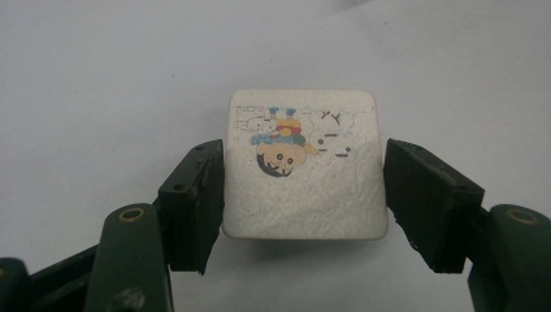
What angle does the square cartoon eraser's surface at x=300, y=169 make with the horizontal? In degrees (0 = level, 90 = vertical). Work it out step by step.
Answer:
Normal (right, down, forward): [0.00, -0.30, -0.95]
Up: [0.01, -0.40, -0.92]
Result: 6 degrees
